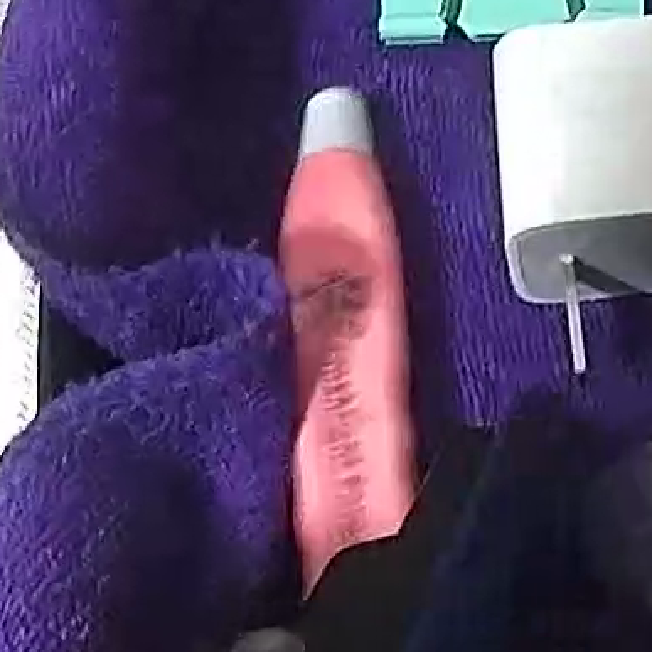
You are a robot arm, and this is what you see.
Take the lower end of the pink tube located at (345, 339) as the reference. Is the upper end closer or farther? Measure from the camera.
Farther.
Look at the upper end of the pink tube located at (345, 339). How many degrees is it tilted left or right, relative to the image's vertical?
Left by 4°.
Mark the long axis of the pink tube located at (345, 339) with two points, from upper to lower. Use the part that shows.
(337, 90) and (368, 587)
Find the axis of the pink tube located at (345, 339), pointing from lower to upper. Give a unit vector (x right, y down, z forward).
x=-0.04, y=-0.92, z=0.39
